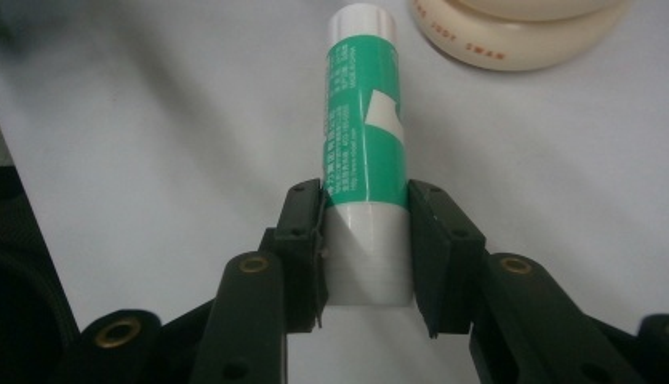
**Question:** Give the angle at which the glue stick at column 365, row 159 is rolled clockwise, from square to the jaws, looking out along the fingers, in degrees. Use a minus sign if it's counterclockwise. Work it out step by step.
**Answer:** Ends: upper column 357, row 4; lower column 372, row 305
Axis, lower to upper (right, down, forward): [-0.02, -0.94, 0.33]
Fingers: [-0.02, -0.31, 0.95]
Result: -1

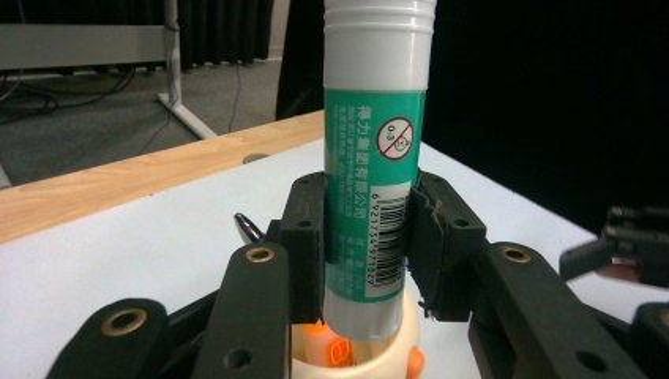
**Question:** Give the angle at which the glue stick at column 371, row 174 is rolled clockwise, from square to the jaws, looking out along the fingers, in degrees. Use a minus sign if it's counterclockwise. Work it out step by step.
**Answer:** Ends: upper column 384, row 0; lower column 358, row 340
Axis, lower to upper (right, down, forward): [0.04, -0.96, -0.29]
Fingers: [0.00, -0.30, 0.95]
Result: 2

